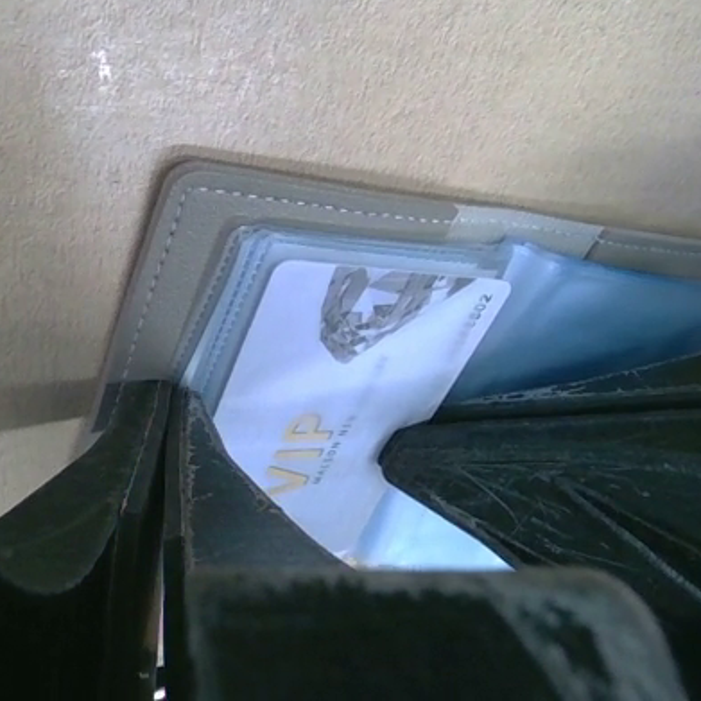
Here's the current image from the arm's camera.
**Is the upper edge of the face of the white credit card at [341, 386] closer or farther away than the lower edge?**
closer

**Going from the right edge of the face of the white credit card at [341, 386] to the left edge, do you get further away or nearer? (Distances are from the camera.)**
nearer

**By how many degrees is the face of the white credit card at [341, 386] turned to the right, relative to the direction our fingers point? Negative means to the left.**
18

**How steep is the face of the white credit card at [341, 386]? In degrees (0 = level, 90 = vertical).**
3°

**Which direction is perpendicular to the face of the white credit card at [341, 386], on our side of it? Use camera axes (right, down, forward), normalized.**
(0.44, 0.61, -0.66)

